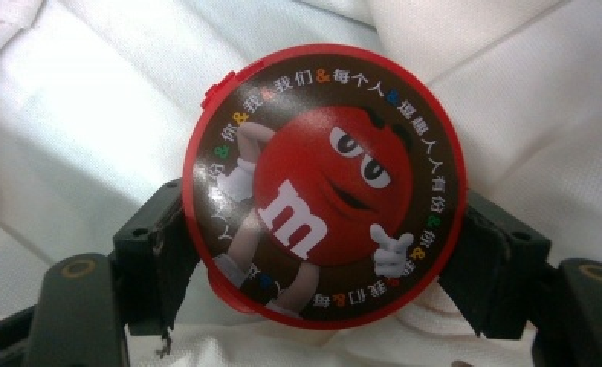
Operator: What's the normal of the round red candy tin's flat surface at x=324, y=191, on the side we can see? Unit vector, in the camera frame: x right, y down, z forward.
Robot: x=0.05, y=0.09, z=-1.00
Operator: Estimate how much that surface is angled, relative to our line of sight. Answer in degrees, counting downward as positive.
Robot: 6
